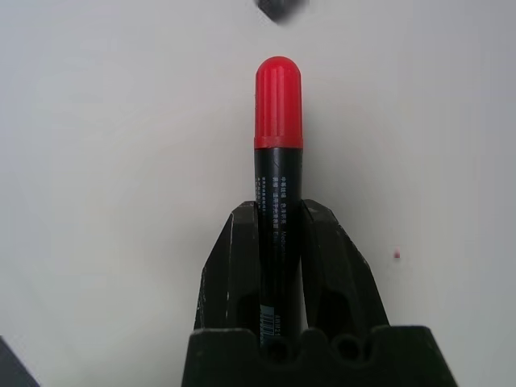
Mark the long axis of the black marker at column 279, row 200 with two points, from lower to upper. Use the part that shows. column 280, row 345 and column 278, row 57
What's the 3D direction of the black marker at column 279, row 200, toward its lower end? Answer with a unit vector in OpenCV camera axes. x=0.01, y=1.00, z=0.04
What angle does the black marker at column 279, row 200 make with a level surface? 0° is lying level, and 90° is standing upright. 4 deg.
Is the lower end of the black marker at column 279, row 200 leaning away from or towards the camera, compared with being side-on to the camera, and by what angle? 4 deg away.
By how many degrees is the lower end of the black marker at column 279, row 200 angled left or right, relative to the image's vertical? 0 deg.
